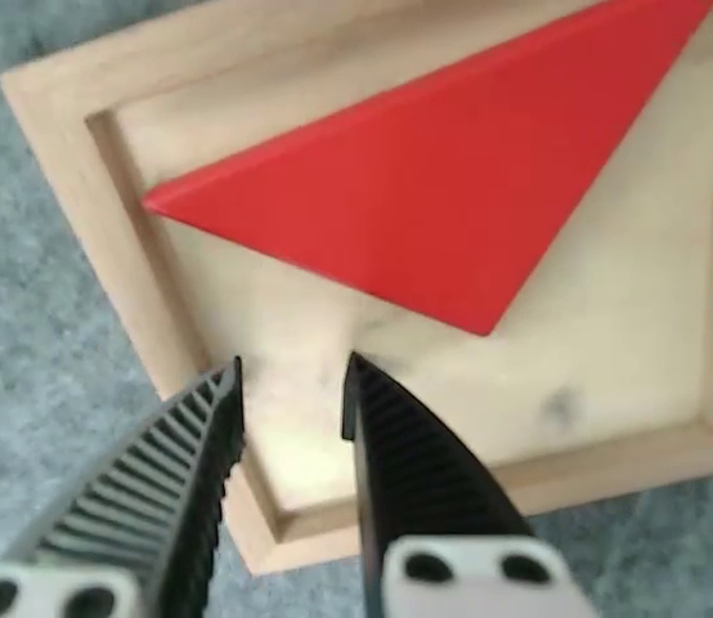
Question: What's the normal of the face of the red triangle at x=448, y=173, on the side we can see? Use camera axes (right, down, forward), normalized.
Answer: x=0.10, y=0.50, z=-0.86

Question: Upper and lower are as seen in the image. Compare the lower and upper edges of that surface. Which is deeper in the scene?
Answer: Lower

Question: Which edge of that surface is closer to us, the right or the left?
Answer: Left

